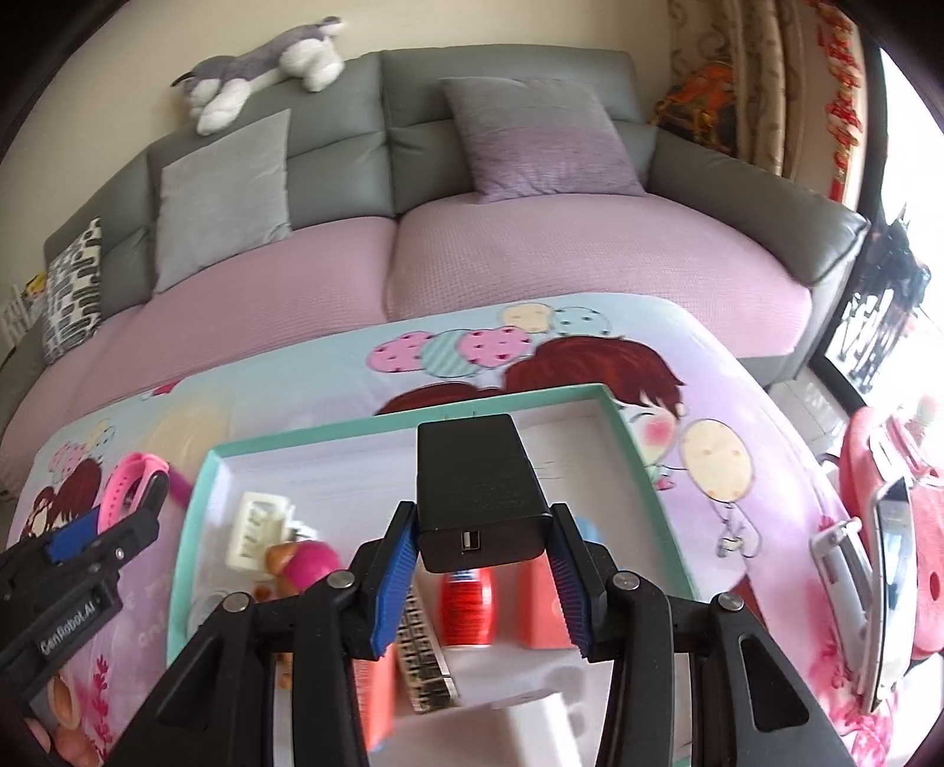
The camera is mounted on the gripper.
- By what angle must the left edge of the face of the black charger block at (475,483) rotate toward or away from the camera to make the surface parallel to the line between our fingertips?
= Turn it toward the camera by 4 deg.
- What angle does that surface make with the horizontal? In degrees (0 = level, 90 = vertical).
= 9 deg.
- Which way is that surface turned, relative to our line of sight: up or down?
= Up.
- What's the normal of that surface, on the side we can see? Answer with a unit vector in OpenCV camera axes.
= x=-0.08, y=-0.83, z=-0.55
